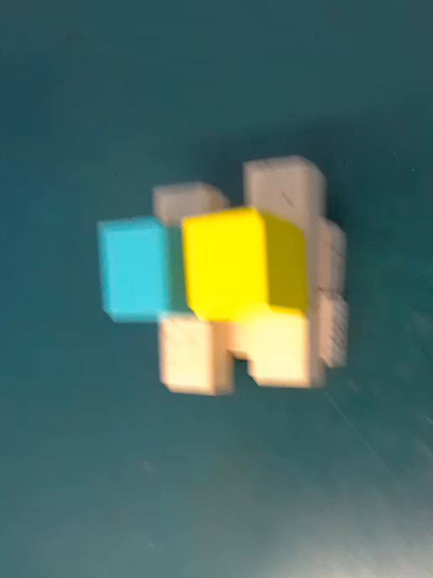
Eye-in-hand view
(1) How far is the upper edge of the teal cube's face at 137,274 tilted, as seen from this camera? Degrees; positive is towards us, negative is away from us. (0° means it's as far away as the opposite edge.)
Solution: -8
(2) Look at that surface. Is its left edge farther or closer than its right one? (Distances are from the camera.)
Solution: Farther
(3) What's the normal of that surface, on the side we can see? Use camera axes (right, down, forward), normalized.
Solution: (-0.56, -0.10, -0.82)
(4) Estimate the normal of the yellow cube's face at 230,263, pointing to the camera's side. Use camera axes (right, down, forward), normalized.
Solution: (-0.50, -0.05, -0.86)
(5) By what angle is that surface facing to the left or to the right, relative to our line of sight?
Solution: 29 degrees left
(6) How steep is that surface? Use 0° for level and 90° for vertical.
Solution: 7 degrees
